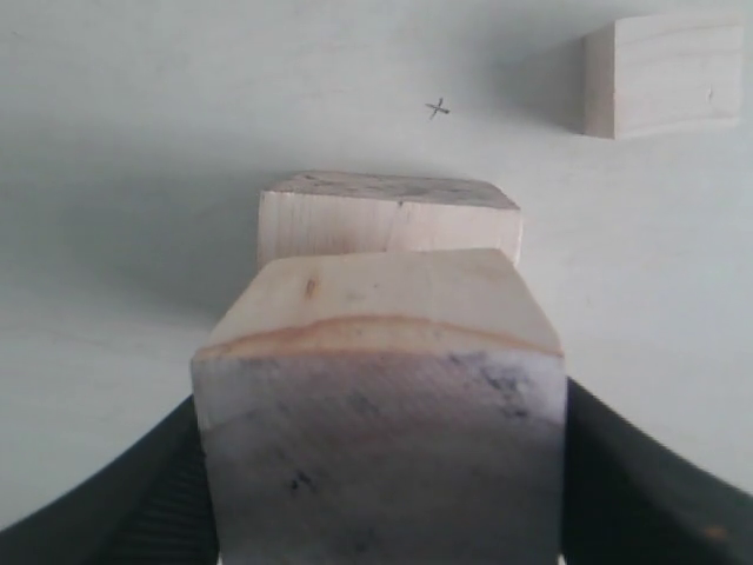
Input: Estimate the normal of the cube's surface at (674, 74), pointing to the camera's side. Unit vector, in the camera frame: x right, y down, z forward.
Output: [-0.09, 0.25, -0.96]
